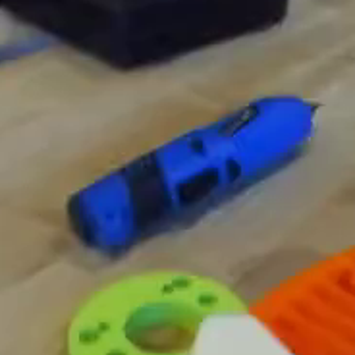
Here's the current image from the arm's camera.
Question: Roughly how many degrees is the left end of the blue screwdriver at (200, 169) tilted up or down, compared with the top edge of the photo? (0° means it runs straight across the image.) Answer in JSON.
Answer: {"direction": "down", "degrees": 27}

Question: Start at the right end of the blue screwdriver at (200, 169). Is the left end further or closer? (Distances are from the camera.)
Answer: Closer

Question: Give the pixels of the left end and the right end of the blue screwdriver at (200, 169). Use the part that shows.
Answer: (74, 232) and (317, 110)

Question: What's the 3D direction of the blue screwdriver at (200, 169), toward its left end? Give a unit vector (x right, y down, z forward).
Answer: (-0.75, 0.40, -0.53)

